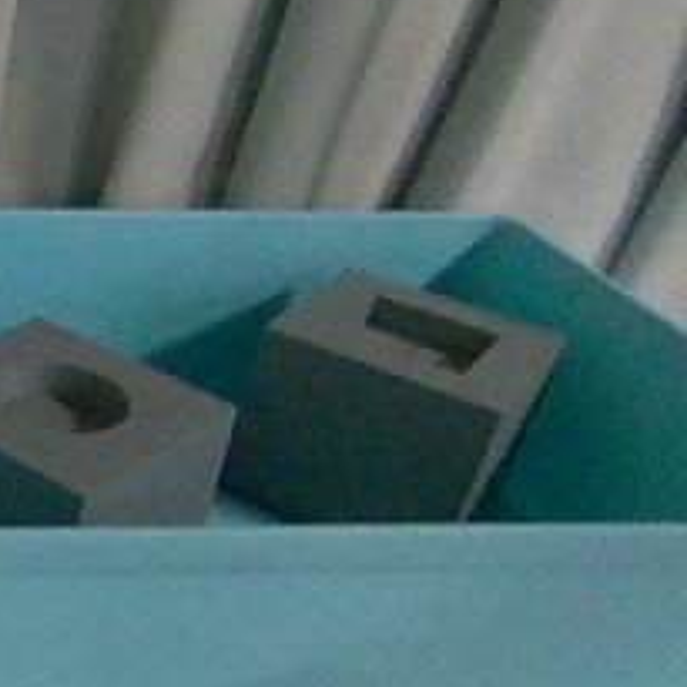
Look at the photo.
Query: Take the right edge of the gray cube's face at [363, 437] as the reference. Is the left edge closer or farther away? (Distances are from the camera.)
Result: Farther away
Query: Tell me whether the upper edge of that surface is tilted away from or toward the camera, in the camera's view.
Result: Toward
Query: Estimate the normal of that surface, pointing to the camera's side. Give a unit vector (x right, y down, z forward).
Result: (-0.34, 0.32, -0.88)
